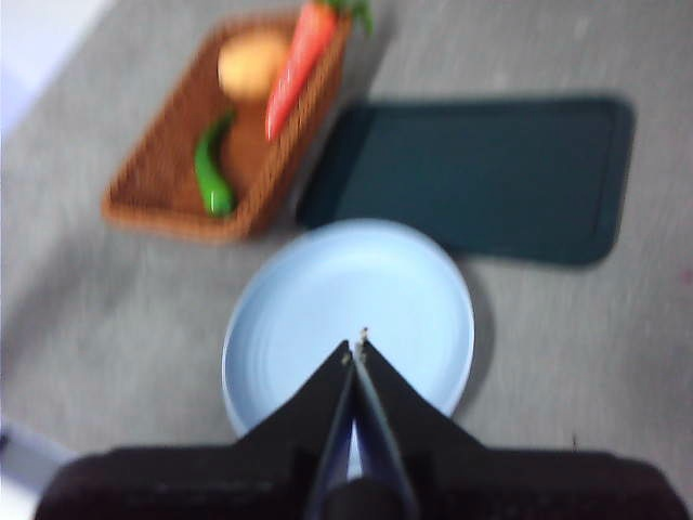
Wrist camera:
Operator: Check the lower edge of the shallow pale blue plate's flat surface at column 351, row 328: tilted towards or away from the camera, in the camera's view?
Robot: Towards
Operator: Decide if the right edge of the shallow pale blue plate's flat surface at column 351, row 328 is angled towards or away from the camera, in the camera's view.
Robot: Towards
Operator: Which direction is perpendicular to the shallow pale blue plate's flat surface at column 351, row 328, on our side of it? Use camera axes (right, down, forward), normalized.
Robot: [-0.39, -0.45, -0.81]
